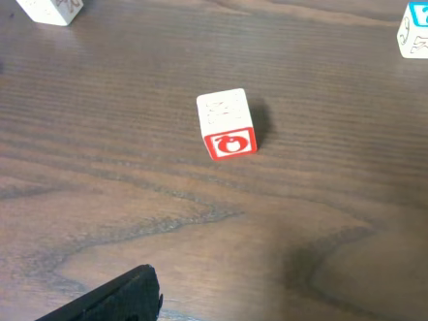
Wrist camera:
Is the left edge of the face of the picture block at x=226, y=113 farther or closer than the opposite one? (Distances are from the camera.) Farther.
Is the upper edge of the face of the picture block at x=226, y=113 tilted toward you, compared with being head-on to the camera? No.
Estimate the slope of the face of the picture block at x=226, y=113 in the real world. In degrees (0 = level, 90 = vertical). 1 deg.
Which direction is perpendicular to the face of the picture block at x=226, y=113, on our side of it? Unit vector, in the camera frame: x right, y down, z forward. x=-0.22, y=-0.48, z=-0.85
